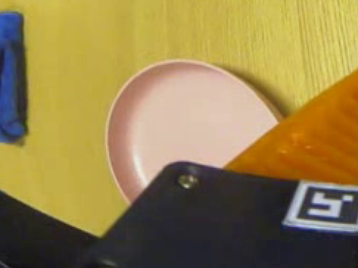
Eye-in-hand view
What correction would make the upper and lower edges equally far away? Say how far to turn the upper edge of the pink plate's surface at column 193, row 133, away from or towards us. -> turn it away from us by 2°
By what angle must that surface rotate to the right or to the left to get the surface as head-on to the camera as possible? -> turn it to the right by 42°
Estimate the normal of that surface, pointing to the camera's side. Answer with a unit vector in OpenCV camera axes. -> [-0.69, 0.02, -0.72]
